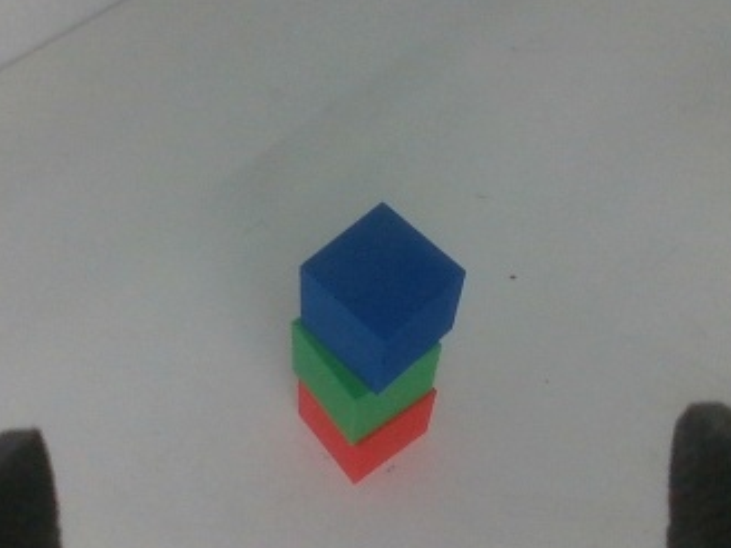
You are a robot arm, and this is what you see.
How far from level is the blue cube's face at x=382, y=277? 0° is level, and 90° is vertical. 6°.
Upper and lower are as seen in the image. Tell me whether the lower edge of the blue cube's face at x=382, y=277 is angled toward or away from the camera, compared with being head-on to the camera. Toward.
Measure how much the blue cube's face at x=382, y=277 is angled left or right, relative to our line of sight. 2° right.
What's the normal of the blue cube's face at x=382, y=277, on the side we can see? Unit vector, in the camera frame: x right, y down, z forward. (0.01, -0.47, -0.88)
